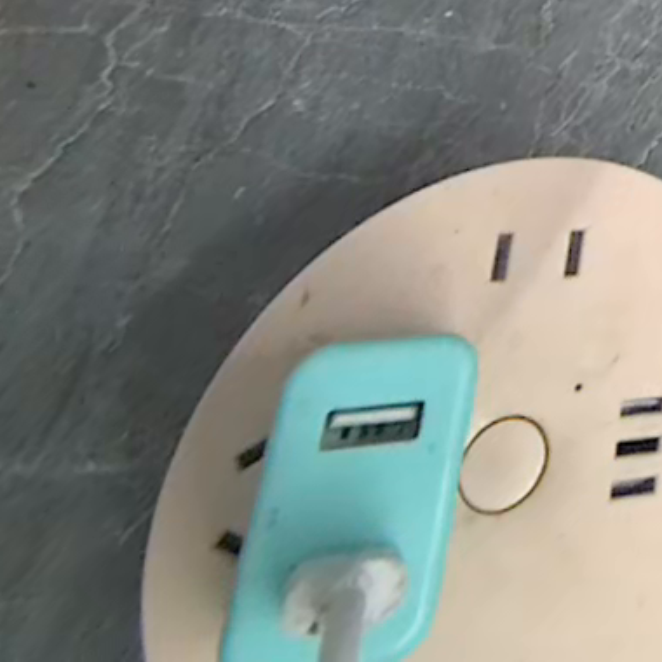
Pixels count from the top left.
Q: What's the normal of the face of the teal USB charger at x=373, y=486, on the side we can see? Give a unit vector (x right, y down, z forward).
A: x=-0.02, y=-0.06, z=-1.00
